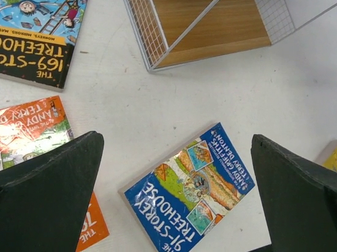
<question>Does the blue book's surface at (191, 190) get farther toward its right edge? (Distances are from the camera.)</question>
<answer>yes</answer>
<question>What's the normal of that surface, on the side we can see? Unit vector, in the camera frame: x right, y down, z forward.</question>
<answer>x=0.41, y=-0.15, z=-0.90</answer>
